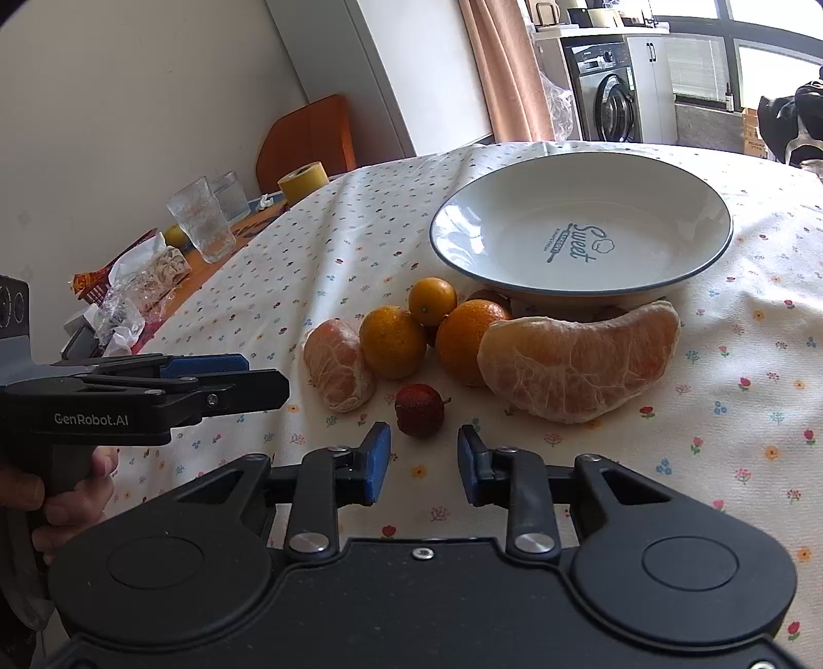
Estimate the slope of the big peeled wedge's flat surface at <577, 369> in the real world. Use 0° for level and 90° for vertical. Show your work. Normal (right, down, forward): x=-0.16, y=0.05, z=-0.99
Up: x=-0.32, y=-0.72, z=-0.62
Result: 52 degrees
